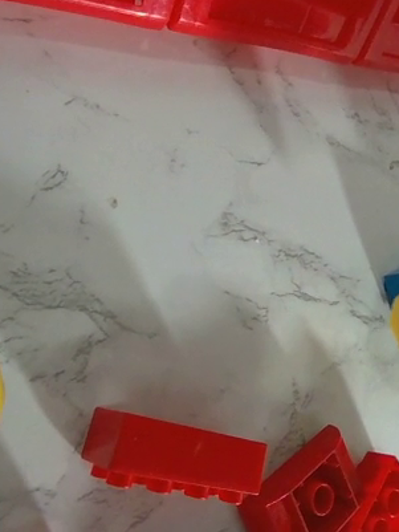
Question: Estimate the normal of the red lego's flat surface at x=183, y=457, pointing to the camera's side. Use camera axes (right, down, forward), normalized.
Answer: (0.48, -0.14, -0.87)

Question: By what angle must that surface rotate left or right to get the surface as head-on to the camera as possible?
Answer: turn it left by 28°

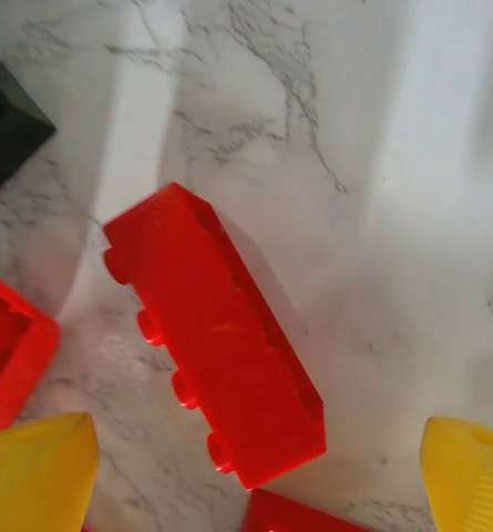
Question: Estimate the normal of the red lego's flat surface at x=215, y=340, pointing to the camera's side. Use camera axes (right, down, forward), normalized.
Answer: (-0.16, -0.01, -0.99)

